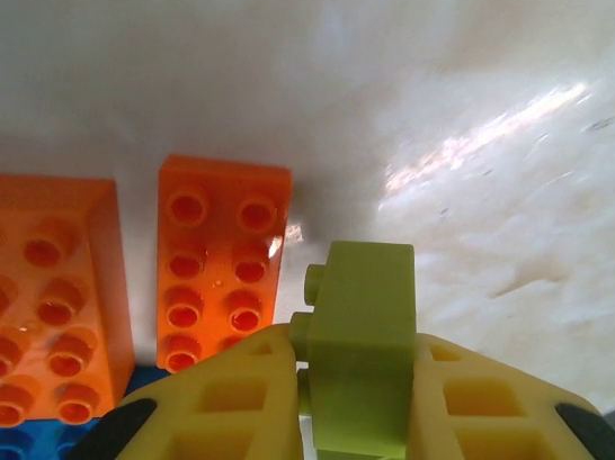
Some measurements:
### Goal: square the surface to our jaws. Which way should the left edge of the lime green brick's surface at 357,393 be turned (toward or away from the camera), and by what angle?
turn it toward the camera by 3 degrees

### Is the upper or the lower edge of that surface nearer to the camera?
upper

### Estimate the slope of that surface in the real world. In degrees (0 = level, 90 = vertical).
12 degrees

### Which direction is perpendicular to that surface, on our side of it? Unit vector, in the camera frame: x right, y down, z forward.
x=-0.16, y=0.49, z=-0.86

